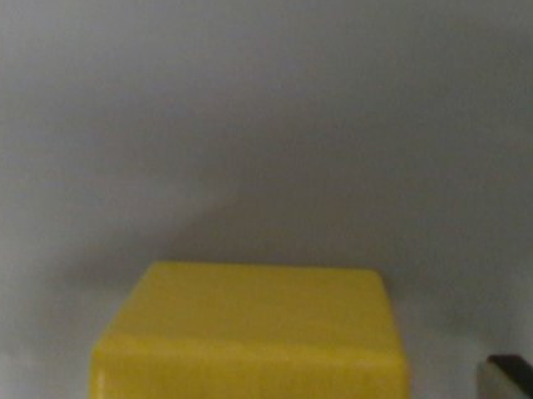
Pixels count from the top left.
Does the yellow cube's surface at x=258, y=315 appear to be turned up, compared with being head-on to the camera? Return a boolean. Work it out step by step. Normal (right, down, forward): [0.03, -0.98, -0.21]
Result: True
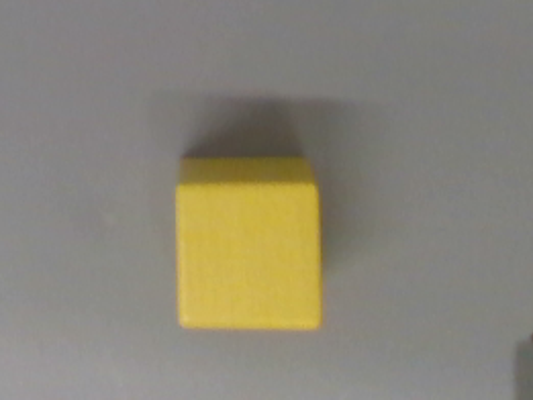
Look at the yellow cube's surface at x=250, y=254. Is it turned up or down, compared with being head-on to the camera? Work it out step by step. Normal (right, down, forward): [0.07, 0.21, -0.97]
Result: Down
